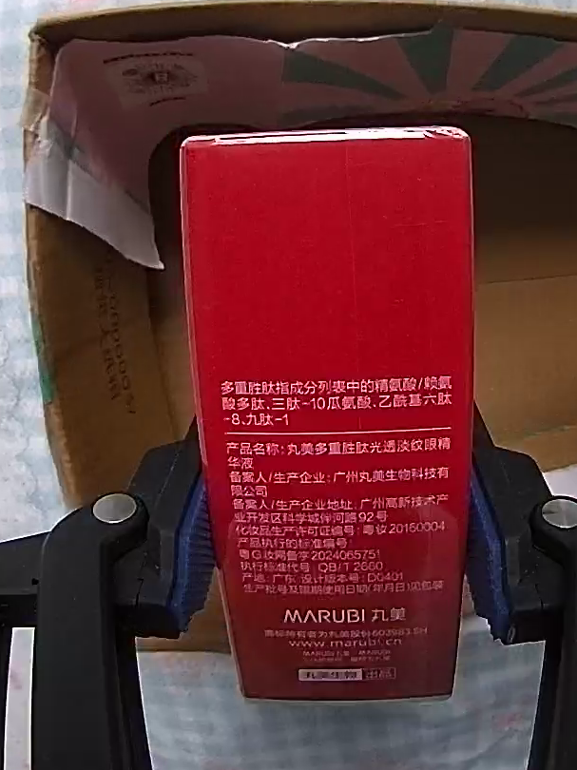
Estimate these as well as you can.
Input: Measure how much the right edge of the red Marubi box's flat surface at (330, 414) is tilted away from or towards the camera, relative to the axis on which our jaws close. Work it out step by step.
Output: Normal (right, down, forward): [-0.09, 0.31, -0.95]
Line between the fingertips: [1.00, 0.01, -0.07]
Result: 1 degree towards
